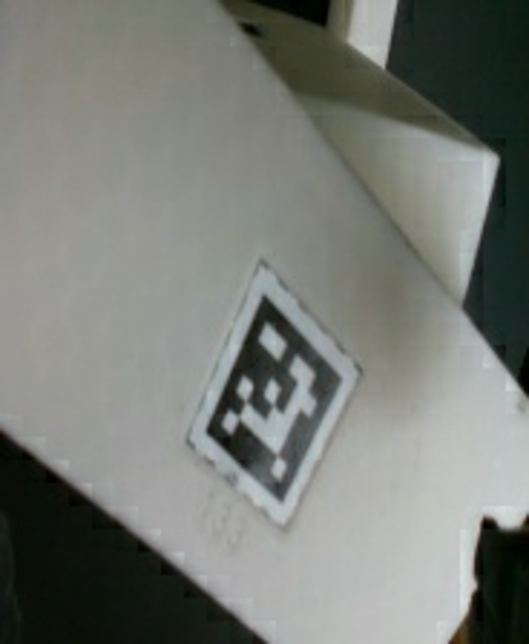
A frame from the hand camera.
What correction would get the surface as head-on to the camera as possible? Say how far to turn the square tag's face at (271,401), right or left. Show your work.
Normal (right, down, forward): x=0.18, y=0.41, z=-0.89
Result: turn it left by 13 degrees
